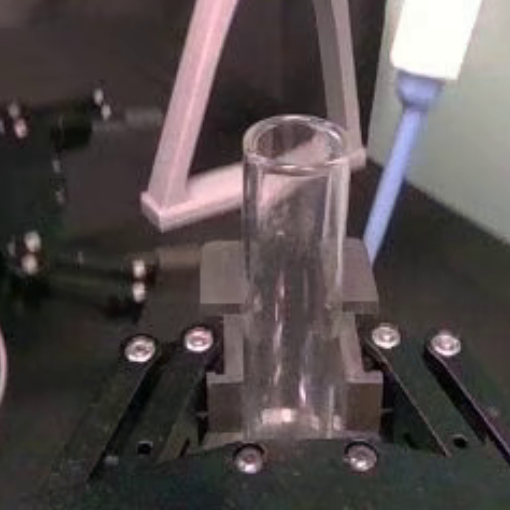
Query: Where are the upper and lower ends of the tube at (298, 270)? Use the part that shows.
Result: (303, 117) and (292, 440)
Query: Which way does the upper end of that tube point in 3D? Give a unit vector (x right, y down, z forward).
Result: (0.03, -0.90, -0.44)
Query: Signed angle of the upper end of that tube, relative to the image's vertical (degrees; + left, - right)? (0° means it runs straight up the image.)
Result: -2
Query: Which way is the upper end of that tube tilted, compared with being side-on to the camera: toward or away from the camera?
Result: toward
